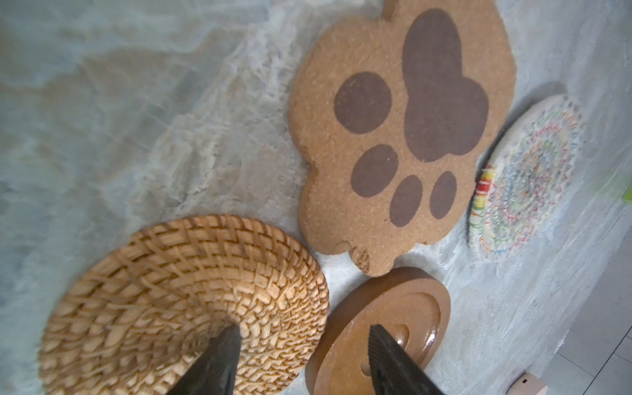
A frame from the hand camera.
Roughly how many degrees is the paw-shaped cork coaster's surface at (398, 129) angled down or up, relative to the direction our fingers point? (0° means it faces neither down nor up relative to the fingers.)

Up by 6 degrees.

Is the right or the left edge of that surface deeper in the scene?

The right edge.

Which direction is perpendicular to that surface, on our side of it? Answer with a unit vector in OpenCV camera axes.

(0.42, 0.29, -0.86)

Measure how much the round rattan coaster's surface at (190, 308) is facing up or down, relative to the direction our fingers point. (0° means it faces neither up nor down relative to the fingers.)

Up by 6 degrees.

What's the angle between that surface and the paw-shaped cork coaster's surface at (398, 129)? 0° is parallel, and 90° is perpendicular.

1 degree.

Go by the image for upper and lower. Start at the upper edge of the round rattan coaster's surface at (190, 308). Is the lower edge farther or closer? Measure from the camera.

Farther.

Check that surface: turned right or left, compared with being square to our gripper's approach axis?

Right.

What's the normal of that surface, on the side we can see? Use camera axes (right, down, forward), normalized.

(0.40, 0.30, -0.87)

